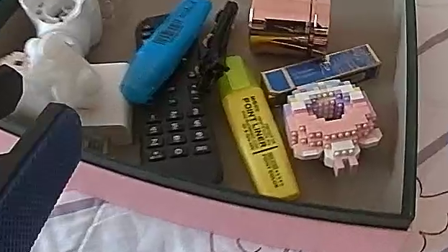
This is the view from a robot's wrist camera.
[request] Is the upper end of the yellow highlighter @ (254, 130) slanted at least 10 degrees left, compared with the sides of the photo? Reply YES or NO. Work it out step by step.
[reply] Ends: upper (226, 56); lower (282, 203)
Result: YES
